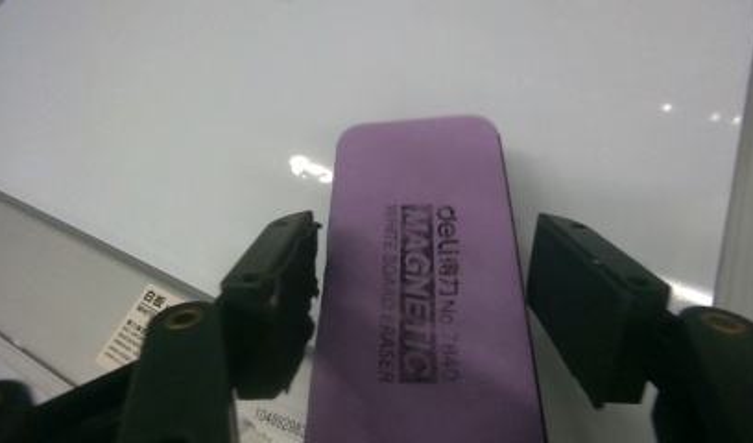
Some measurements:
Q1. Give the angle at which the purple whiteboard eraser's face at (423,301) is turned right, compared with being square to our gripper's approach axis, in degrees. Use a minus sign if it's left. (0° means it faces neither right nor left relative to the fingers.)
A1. -11

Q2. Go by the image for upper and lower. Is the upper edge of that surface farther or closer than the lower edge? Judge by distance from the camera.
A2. Farther

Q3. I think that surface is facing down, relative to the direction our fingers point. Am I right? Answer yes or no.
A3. No

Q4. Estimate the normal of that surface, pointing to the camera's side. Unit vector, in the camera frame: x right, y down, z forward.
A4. [-0.16, -0.40, -0.90]

